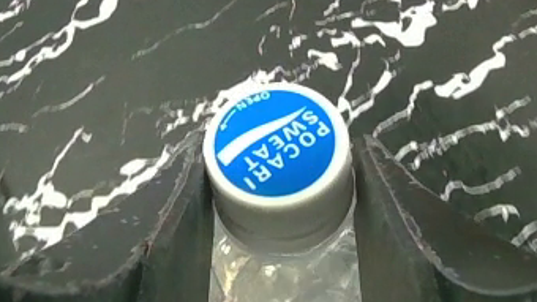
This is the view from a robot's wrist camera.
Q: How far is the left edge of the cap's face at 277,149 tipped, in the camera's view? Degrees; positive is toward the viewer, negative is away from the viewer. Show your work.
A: Normal (right, down, forward): x=-0.16, y=-0.43, z=-0.89
Result: -10
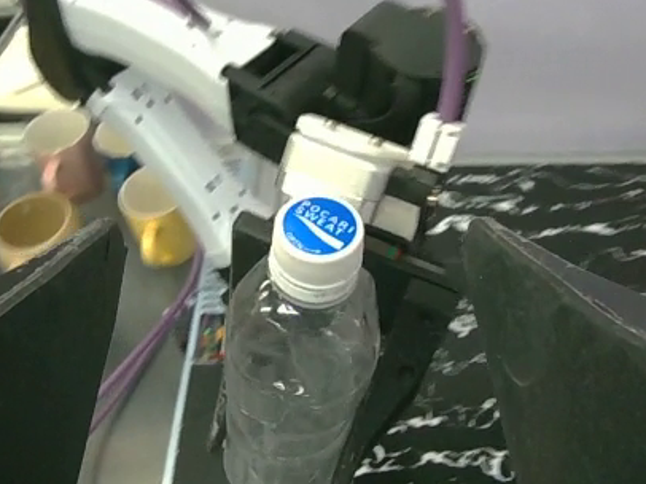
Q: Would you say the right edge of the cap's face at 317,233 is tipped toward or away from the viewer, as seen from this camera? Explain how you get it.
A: Normal (right, down, forward): x=0.13, y=-0.57, z=-0.81
Result: Away
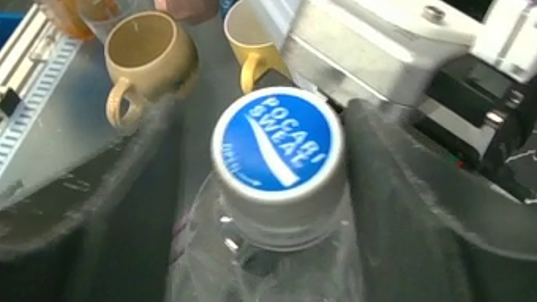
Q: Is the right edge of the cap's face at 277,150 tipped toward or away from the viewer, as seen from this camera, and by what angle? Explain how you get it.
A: Normal (right, down, forward): x=-0.05, y=-0.44, z=-0.90
Result: Toward by 3 degrees
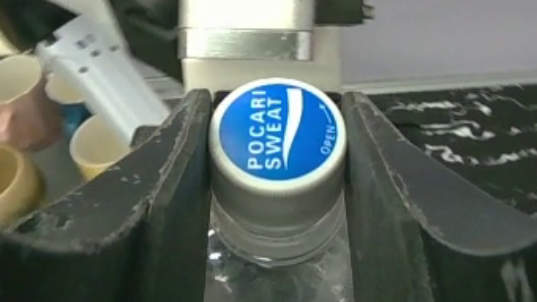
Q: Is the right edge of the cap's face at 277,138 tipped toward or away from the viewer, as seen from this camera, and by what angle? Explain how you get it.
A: Normal (right, down, forward): x=-0.06, y=-0.54, z=-0.84
Result: Toward by 3 degrees
